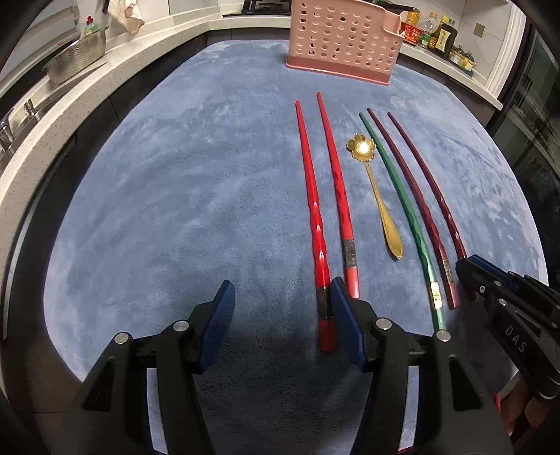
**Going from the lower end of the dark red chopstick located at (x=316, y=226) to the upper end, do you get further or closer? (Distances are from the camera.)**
further

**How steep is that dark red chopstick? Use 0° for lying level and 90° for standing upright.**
0 degrees

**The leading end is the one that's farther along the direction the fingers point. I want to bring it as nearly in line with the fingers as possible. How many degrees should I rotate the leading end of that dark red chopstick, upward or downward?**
turn it down by 47 degrees

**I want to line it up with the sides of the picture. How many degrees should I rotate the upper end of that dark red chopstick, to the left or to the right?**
turn it right by 7 degrees

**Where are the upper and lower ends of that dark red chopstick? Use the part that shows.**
(x=297, y=101) and (x=327, y=352)

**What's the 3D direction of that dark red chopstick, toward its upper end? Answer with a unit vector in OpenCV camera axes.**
x=-0.03, y=-0.89, z=0.46

